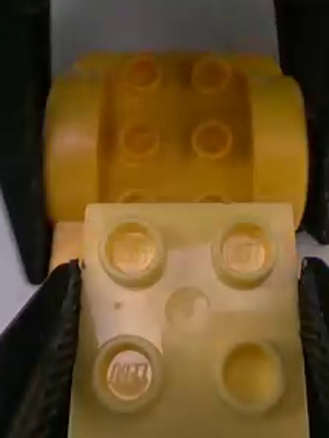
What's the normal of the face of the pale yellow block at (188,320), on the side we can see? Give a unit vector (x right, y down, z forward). (-0.07, -0.30, -0.95)
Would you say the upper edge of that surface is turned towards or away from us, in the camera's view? away from us
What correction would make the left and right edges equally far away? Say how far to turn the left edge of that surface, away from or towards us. turn it 2 degrees towards us
